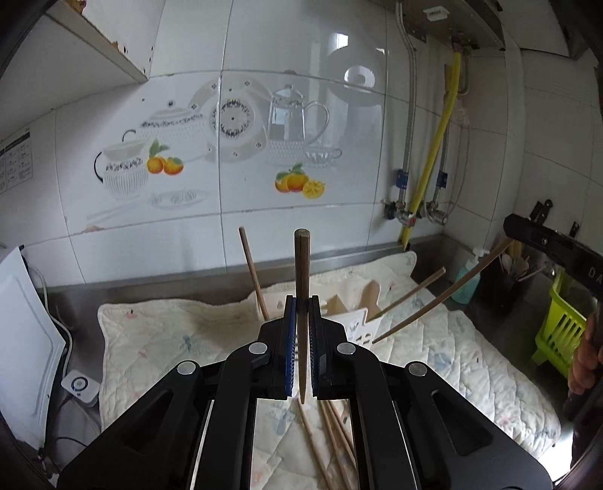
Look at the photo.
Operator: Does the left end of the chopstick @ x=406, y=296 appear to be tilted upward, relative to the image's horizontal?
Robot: no
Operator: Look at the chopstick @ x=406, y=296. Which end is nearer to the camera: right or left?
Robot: right
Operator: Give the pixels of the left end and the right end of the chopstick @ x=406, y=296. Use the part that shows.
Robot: x=366, y=322 and x=445, y=268
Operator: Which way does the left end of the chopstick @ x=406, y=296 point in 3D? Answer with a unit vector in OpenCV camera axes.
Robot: (-0.55, 0.62, 0.56)
